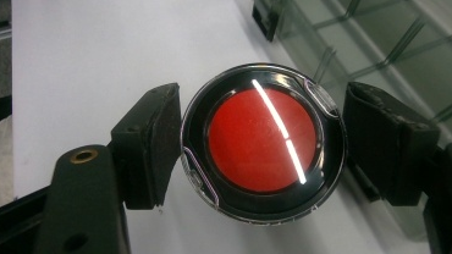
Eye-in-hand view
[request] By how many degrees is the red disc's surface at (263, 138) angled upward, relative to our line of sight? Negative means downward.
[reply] 10
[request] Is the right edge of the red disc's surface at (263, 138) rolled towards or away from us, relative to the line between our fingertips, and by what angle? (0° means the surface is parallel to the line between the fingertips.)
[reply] towards us by 1°
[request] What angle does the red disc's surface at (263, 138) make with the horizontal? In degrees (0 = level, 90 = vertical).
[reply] 12°
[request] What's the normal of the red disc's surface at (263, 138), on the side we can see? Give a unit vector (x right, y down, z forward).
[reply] x=-0.08, y=-0.21, z=-0.97
